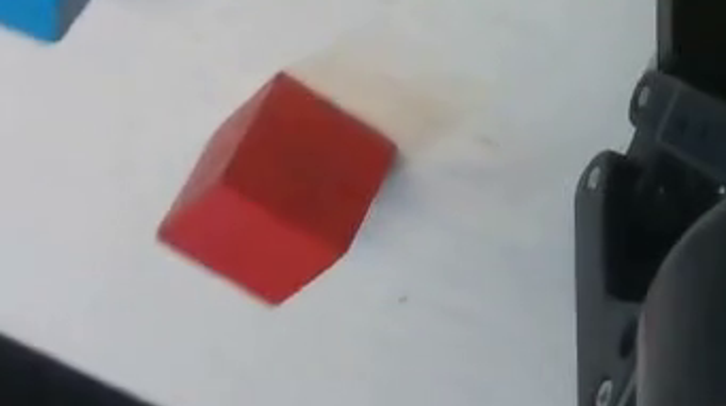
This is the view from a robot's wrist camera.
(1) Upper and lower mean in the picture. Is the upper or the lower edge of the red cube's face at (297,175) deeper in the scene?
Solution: Upper
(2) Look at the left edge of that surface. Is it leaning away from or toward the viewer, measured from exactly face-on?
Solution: Toward
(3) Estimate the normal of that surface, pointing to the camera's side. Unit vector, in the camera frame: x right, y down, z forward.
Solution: [0.49, -0.39, -0.78]
